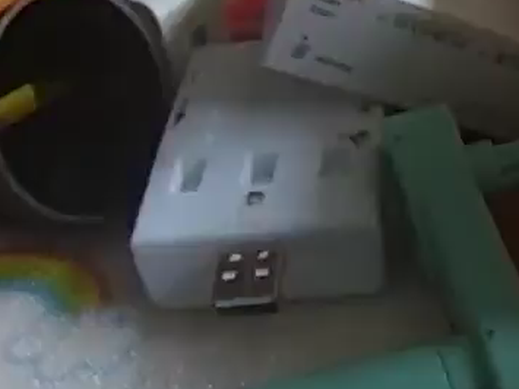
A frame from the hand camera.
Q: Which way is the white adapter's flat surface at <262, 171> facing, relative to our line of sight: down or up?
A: up
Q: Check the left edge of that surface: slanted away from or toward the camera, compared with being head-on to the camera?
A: away
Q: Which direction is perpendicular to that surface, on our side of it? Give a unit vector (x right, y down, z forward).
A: [-0.22, -0.78, -0.59]
